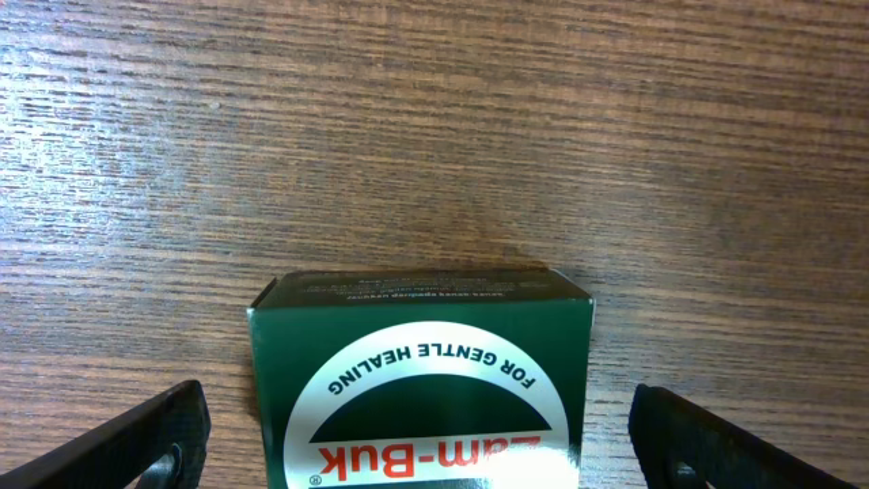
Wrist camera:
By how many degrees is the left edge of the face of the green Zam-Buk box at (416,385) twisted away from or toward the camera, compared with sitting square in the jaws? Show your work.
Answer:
Normal (right, down, forward): x=0.08, y=0.17, z=-0.98
Line between the fingertips: x=1.00, y=0.01, z=0.00
Result: toward by 4°
